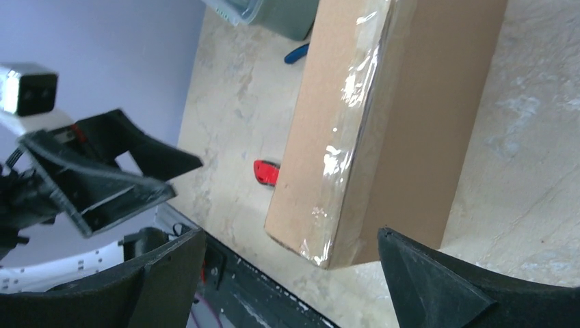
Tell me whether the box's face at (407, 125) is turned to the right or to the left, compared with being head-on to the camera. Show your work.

Normal (right, down, forward): x=0.65, y=0.20, z=-0.74
Result: right

